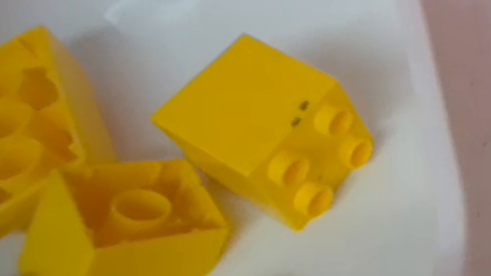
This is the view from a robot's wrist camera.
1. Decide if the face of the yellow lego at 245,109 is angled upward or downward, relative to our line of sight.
Up
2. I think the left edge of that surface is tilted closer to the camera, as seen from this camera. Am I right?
Nope
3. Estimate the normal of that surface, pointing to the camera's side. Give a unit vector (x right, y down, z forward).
(-0.42, -0.54, -0.73)
